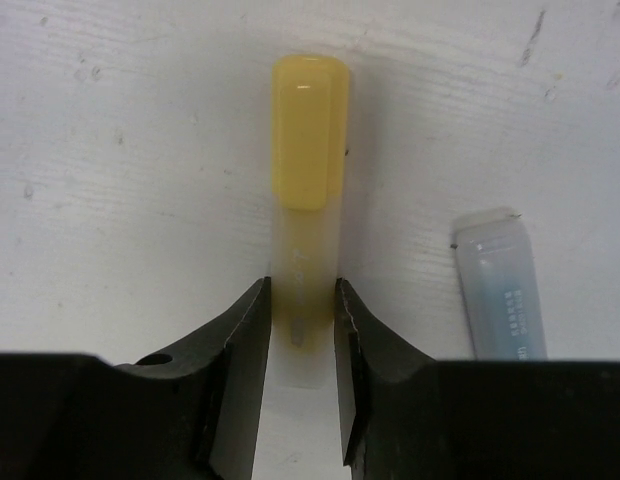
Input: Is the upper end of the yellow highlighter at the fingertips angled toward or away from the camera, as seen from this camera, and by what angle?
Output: Toward by 20°
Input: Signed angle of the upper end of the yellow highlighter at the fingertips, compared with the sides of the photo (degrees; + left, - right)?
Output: -3
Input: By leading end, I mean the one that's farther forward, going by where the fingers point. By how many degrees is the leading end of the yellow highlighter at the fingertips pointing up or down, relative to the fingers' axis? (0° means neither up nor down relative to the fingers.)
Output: Up by 62°
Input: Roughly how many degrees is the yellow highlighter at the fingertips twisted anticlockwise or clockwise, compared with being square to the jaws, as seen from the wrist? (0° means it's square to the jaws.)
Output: Clockwise by 4°
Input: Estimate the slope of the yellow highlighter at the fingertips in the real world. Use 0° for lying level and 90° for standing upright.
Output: 3°
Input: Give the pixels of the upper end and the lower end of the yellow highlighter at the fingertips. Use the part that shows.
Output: (314, 55) and (299, 353)
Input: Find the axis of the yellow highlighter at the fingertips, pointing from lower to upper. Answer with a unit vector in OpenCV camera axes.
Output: (0.05, -0.93, -0.37)
